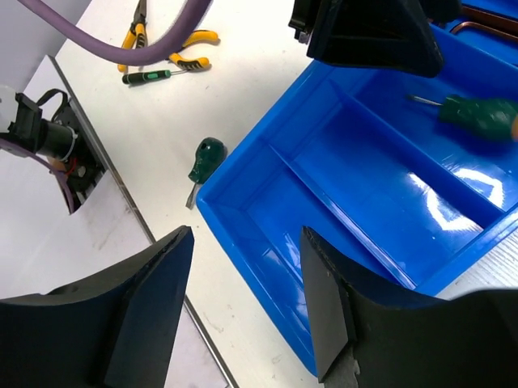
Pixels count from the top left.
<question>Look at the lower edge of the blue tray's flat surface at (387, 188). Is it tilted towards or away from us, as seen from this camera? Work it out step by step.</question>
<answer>Normal (right, down, forward): (-0.49, -0.20, -0.85)
Result: towards us</answer>
